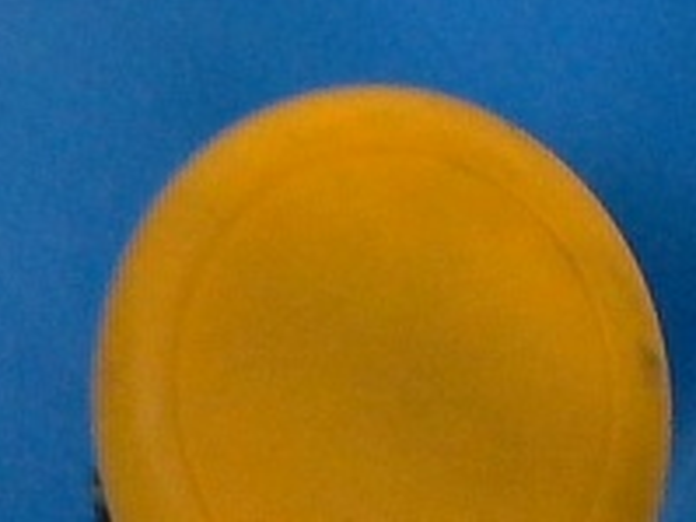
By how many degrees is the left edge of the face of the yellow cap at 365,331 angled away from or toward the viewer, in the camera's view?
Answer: 6 degrees toward the viewer
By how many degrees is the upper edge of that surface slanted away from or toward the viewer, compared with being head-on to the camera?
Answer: 3 degrees away from the viewer
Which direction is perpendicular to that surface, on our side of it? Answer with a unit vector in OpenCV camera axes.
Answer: [0.10, -0.09, -0.99]
